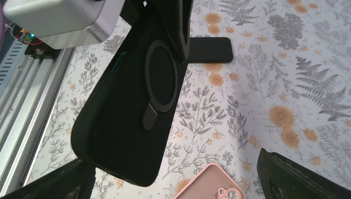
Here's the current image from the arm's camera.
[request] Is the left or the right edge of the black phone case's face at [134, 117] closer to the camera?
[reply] Left
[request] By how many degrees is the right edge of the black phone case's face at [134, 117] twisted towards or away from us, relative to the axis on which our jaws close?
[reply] 68° away
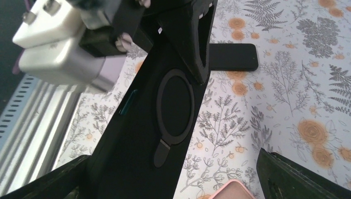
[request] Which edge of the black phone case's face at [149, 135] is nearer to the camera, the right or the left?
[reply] Left
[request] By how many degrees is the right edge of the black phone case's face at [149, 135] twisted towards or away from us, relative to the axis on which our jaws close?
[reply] 58° away
